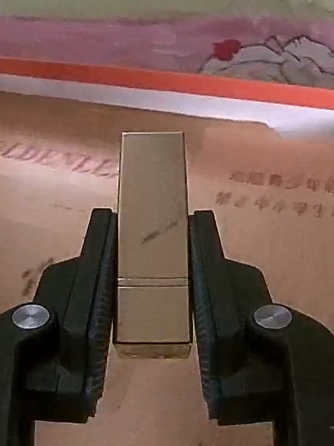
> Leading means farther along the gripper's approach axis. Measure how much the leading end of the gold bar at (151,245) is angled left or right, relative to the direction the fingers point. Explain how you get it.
Ends: upper (156,131); lower (147,358)
Axis, lower to upper (right, down, forward): (0.02, -0.87, 0.49)
Fingers: (-0.02, -0.49, 0.87)
Result: right by 2°
